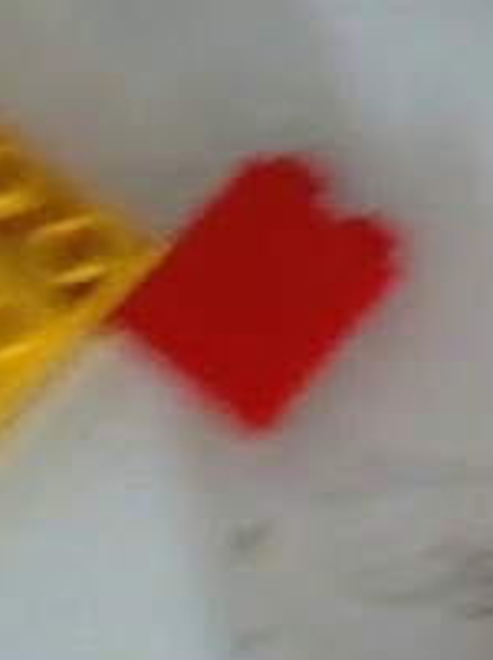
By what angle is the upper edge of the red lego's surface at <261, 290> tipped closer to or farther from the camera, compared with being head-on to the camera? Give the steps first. Normal (right, down, forward): x=-0.08, y=-0.09, z=-0.99
Result: Farther by 7°
